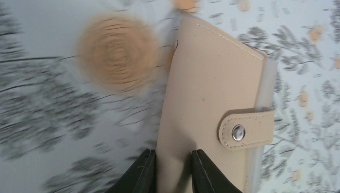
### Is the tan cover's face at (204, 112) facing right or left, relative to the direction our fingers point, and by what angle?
19° right

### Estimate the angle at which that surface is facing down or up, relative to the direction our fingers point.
25° up

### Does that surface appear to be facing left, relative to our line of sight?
no

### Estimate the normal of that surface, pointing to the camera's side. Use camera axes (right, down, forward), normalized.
x=0.27, y=-0.01, z=-0.96

